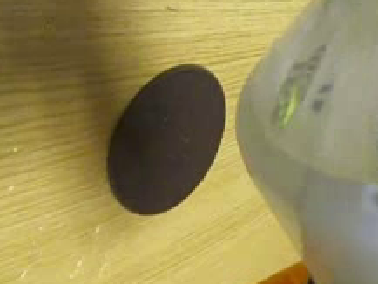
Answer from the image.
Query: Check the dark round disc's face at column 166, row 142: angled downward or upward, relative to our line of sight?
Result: down
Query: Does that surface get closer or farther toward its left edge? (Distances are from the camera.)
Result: closer
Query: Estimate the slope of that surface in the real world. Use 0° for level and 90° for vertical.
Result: 1°
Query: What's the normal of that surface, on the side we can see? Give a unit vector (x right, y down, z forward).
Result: x=0.74, y=0.35, z=-0.57
